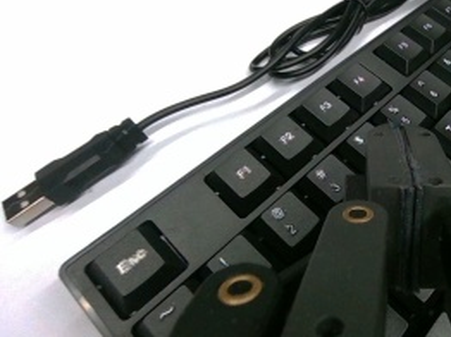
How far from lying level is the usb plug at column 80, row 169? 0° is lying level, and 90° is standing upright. 6°
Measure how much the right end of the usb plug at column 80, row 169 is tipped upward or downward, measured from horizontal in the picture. 35° upward
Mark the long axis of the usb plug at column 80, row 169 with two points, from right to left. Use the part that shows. column 139, row 128 and column 7, row 220
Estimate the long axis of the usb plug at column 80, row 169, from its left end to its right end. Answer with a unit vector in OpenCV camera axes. (0.75, -0.66, 0.10)
